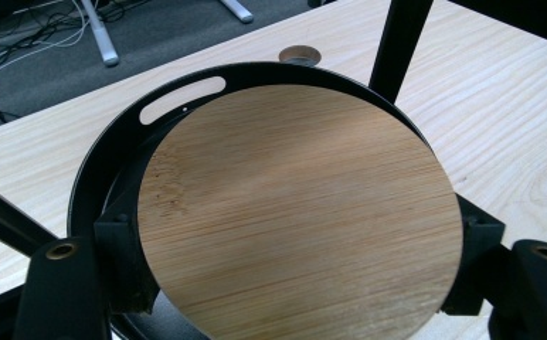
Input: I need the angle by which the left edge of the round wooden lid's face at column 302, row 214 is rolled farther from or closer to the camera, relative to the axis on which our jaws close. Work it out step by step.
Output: Normal (right, down, forward): x=0.05, y=-0.47, z=-0.88
Line between the fingertips: x=1.00, y=0.00, z=0.05
Result: 0°.
